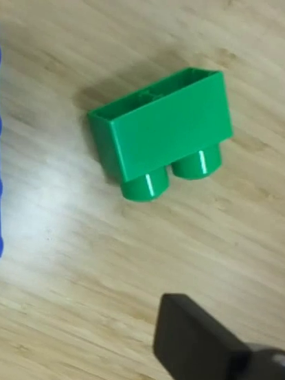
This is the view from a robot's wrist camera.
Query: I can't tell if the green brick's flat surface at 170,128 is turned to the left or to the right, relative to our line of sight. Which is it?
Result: Right.
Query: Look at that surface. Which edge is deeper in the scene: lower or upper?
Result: The lower edge.
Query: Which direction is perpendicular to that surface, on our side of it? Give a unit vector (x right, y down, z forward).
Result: x=0.39, y=0.30, z=-0.87
